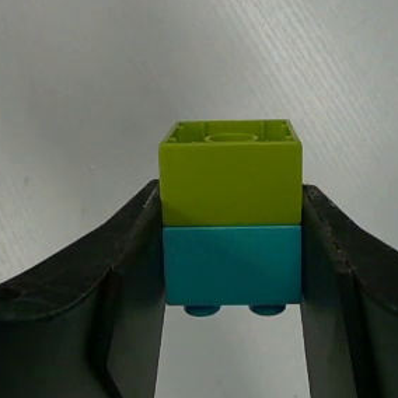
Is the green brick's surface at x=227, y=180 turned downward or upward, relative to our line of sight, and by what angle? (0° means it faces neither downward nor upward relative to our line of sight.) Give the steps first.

Normal (right, down, forward): (-0.12, 0.28, -0.95)
Result: 14° down

